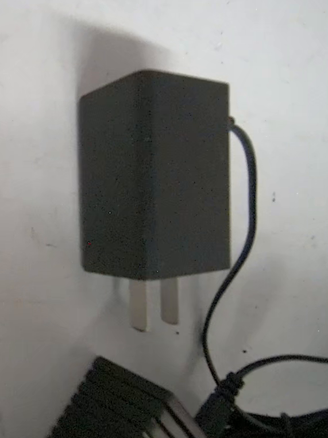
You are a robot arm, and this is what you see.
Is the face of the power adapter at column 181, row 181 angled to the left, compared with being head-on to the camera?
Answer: No.
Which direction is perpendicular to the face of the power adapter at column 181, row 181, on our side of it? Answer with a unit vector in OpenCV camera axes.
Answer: (0.74, 0.01, -0.67)
